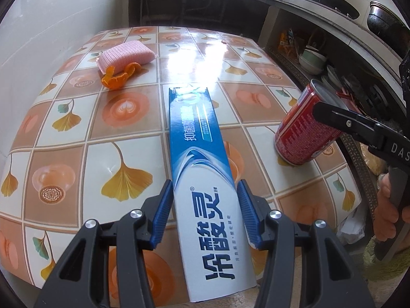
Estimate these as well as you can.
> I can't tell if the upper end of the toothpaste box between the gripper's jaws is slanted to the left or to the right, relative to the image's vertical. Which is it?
Left.
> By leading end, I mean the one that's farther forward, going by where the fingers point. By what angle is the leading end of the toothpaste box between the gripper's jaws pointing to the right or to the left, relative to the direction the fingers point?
Left by 10 degrees.
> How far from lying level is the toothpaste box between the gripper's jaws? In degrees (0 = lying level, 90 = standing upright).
5 degrees.
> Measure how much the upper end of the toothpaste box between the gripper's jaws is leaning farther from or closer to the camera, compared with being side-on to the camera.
Farther by 35 degrees.
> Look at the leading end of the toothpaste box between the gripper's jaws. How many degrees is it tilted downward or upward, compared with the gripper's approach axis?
Up by 36 degrees.
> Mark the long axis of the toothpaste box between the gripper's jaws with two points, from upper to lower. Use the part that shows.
(188, 85) and (223, 298)
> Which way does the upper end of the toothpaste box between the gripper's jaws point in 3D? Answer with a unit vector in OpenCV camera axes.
(-0.15, -0.81, 0.57)
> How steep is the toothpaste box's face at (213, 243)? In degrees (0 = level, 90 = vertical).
11 degrees.
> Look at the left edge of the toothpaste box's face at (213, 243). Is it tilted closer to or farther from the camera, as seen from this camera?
Closer.
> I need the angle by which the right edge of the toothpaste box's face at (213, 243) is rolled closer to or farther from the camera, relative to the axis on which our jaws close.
Farther by 6 degrees.
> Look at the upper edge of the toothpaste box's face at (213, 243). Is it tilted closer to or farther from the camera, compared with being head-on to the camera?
Farther.
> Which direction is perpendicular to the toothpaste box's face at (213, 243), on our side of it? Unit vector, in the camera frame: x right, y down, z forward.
(0.12, -0.67, -0.73)
